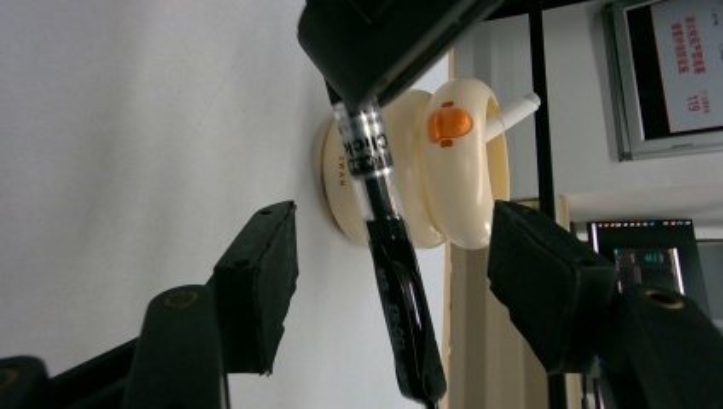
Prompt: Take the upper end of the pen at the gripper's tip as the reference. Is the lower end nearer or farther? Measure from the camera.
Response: Farther.

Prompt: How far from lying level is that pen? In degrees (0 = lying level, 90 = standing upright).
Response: 6°.

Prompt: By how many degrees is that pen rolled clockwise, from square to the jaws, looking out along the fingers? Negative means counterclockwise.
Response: -15

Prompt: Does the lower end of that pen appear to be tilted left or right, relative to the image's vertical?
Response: Right.

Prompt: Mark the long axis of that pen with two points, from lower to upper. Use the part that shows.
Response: (429, 407) and (349, 80)

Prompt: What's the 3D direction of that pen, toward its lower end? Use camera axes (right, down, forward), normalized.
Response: (0.24, 0.97, 0.08)

